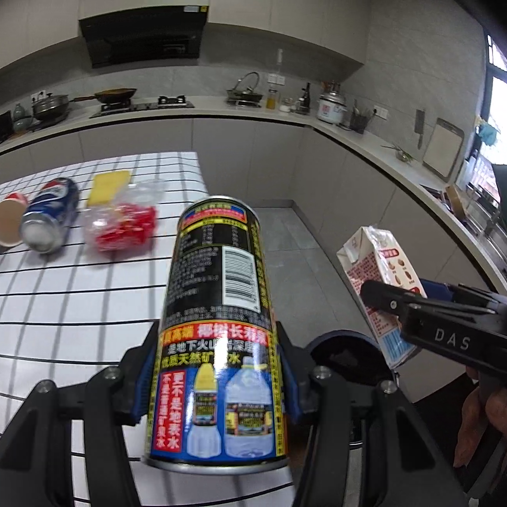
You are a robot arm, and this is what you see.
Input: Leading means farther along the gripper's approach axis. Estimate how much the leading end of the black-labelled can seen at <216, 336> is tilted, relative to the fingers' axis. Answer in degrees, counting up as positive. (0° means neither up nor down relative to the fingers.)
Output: 36
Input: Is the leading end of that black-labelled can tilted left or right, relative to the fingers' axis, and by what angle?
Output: 0 degrees
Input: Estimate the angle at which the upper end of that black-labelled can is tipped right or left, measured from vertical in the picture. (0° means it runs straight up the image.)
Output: 0 degrees
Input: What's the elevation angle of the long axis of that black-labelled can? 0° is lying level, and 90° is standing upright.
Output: 6 degrees
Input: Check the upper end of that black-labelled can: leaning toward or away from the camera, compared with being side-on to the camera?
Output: away from the camera
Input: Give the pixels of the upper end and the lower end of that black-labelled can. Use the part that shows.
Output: <215, 196> and <217, 474>
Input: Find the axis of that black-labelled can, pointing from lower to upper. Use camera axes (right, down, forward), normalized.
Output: (-0.11, -0.74, 0.66)
